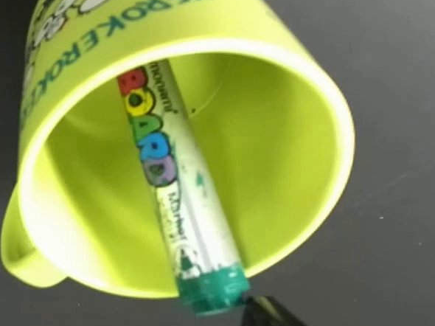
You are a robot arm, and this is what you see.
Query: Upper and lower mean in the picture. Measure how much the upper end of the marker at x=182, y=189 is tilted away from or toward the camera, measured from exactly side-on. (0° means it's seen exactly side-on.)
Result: 17° away from the camera
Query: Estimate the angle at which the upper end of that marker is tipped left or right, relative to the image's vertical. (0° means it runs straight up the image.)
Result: 18° left
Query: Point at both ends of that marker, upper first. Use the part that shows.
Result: x=142, y=65 and x=221, y=312
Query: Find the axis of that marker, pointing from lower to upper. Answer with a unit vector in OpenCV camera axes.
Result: (-0.31, -0.90, 0.29)
